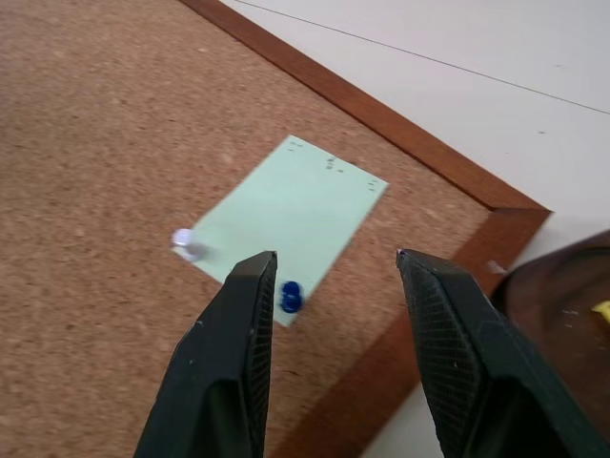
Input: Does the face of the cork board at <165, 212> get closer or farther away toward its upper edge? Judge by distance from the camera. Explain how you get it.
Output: Normal (right, down, forward): (0.07, -0.56, -0.83)
Result: farther away
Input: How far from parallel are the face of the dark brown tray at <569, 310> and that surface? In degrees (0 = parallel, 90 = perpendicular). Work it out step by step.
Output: Normal (right, down, forward): (0.08, -0.56, -0.83)
Other normal: (0.07, -0.56, -0.83)
Result: 1 deg
